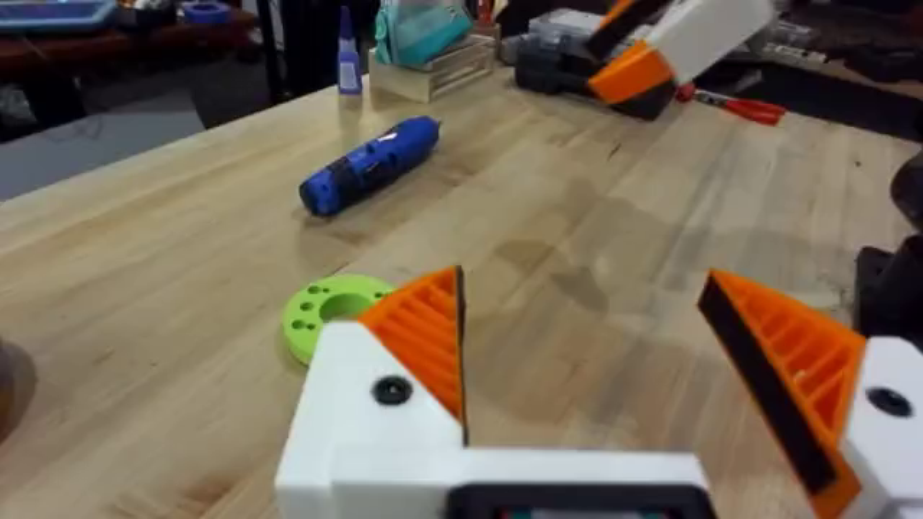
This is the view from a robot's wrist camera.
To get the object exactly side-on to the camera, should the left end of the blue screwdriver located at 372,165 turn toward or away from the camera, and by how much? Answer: turn it away from the camera by 42 deg
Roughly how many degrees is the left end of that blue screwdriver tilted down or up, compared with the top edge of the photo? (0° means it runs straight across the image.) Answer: down by 32 deg
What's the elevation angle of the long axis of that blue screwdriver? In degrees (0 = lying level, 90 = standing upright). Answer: 3 deg
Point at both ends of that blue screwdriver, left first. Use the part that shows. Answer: 305,206 and 439,124
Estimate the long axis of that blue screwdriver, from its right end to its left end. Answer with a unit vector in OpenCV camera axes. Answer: [-0.53, 0.52, -0.67]
